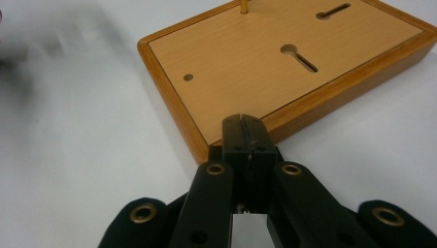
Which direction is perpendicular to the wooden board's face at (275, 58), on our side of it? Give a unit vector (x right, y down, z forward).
[-0.11, -0.55, -0.83]
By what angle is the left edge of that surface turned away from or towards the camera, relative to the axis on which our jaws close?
away by 7 degrees
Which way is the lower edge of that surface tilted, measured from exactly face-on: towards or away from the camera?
towards
